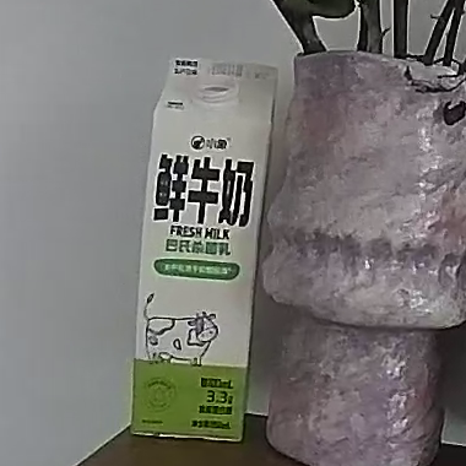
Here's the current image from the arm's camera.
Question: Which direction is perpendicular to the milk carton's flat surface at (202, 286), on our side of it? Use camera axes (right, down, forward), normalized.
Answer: [-0.07, 0.09, -0.99]

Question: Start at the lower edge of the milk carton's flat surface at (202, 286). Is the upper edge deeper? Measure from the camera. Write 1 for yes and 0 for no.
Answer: 0

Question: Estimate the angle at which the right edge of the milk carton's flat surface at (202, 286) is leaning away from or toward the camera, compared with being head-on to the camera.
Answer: 6 degrees toward the camera

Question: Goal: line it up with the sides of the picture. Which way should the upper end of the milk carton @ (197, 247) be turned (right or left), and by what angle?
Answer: turn it 6 degrees left

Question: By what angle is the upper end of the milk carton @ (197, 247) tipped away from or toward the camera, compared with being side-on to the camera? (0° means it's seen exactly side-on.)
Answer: 7 degrees toward the camera

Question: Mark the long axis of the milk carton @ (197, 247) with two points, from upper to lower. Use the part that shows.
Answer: (222, 60) and (182, 436)

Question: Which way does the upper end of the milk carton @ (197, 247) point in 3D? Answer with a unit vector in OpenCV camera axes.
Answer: [0.10, -0.99, -0.09]

